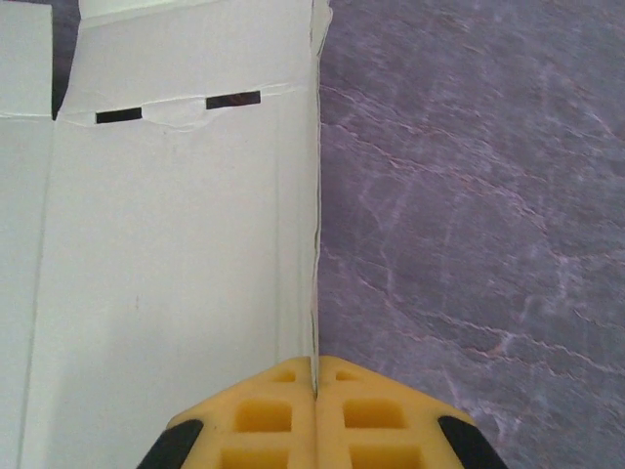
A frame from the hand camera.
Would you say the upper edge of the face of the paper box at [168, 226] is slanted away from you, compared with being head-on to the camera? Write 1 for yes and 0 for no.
1
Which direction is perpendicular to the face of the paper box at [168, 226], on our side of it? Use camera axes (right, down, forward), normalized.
x=-0.07, y=-0.19, z=-0.98
